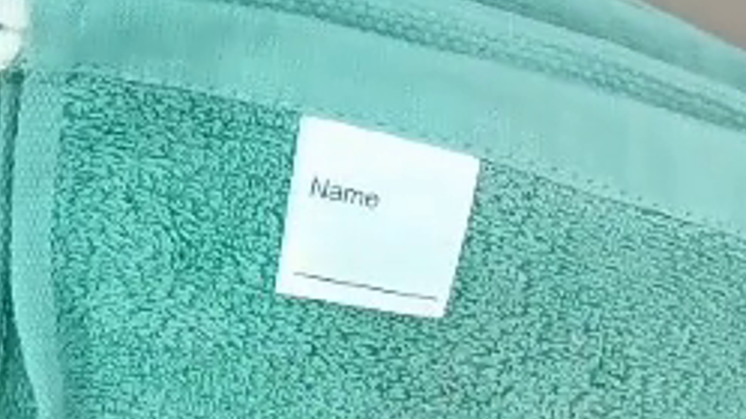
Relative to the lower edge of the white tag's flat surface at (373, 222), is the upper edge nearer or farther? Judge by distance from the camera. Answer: Nearer.
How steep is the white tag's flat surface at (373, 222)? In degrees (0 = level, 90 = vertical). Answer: 2°.
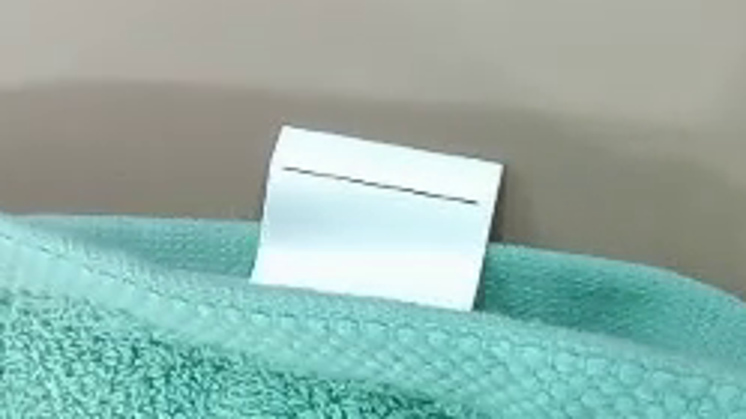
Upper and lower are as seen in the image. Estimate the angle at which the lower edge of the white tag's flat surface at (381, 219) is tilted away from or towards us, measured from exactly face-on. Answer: 5° towards.
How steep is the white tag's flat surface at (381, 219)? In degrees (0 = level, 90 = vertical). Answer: 18°.
